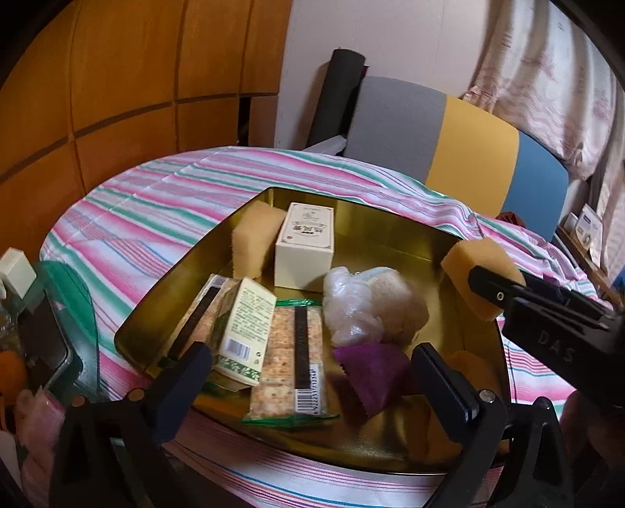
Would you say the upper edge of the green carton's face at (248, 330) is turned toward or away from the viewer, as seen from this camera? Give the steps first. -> Normal (right, down, forward): x=0.70, y=-0.50, z=-0.51
Result: away from the viewer
